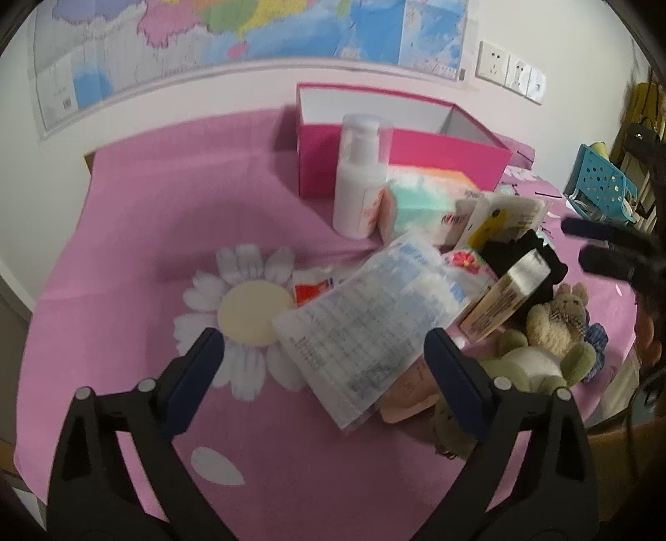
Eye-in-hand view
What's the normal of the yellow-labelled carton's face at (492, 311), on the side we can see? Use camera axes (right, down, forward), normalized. x=-0.86, y=0.38, z=-0.32
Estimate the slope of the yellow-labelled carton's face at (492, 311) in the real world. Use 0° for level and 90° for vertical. 86°
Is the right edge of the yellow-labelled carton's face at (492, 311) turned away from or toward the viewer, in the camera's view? toward
